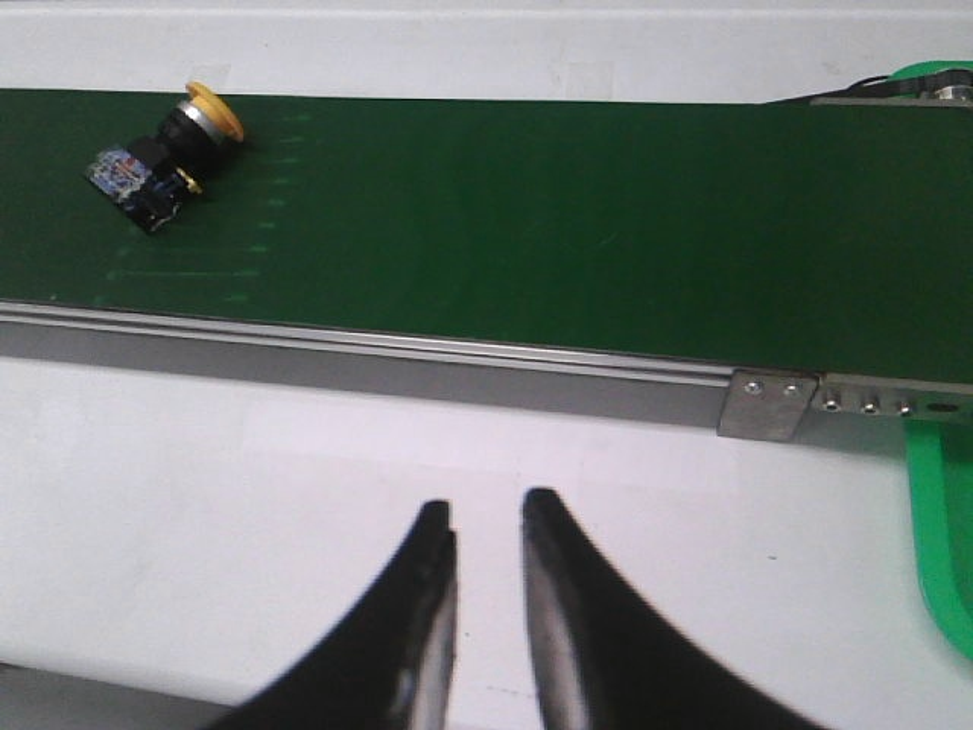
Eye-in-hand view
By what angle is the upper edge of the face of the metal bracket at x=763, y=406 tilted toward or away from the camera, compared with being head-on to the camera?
63° toward
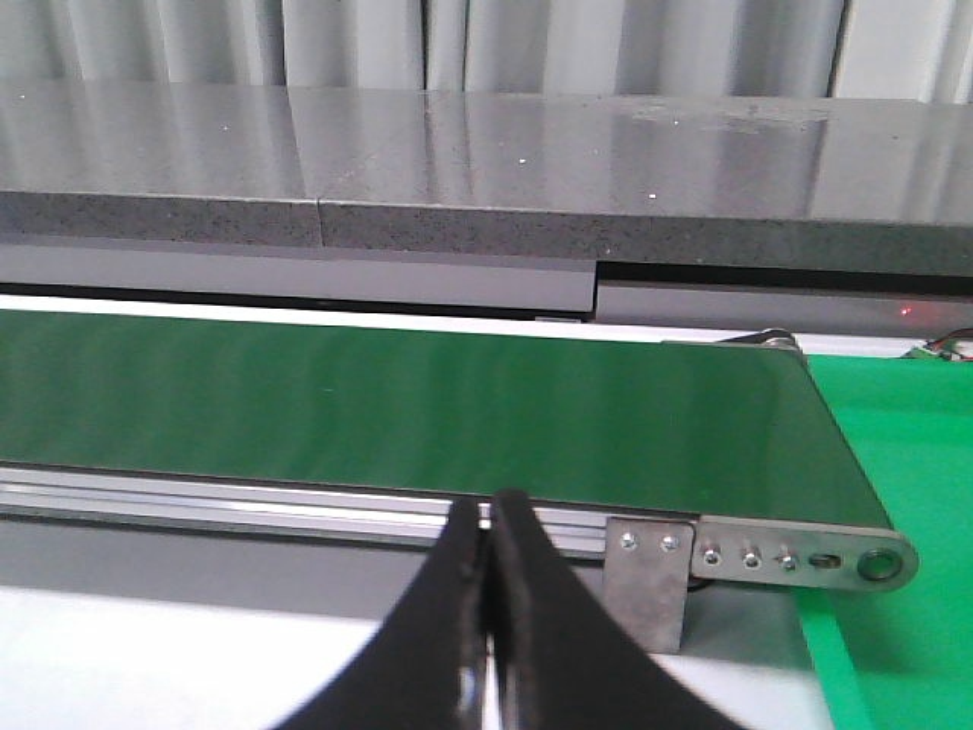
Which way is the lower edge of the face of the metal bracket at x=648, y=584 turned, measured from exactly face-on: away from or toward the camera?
Away
